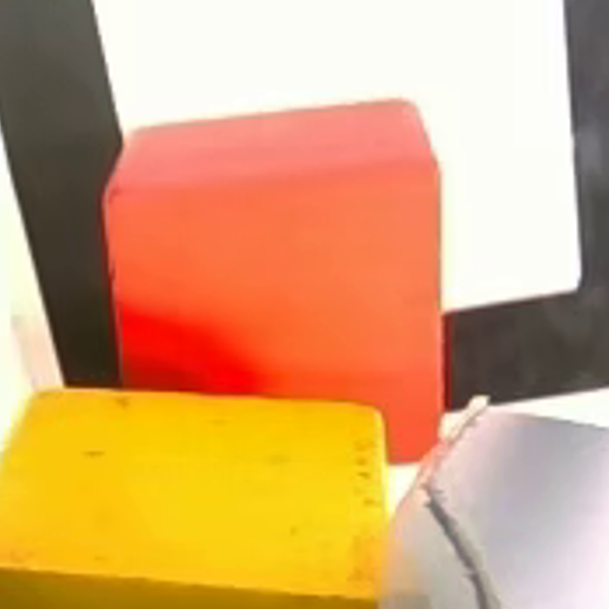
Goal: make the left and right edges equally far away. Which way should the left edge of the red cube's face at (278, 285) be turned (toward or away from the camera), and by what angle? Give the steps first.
Normal (right, down, forward): (-0.01, 0.32, -0.95)
Result: Turn it toward the camera by 1°.
